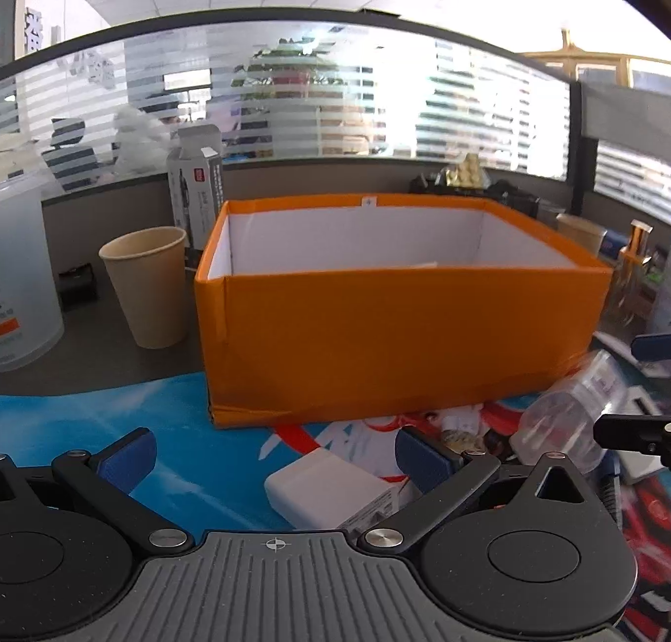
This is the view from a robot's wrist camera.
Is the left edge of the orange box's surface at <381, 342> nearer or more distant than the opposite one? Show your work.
Normal (right, down, forward): (0.20, 0.50, -0.84)
Result: Nearer.
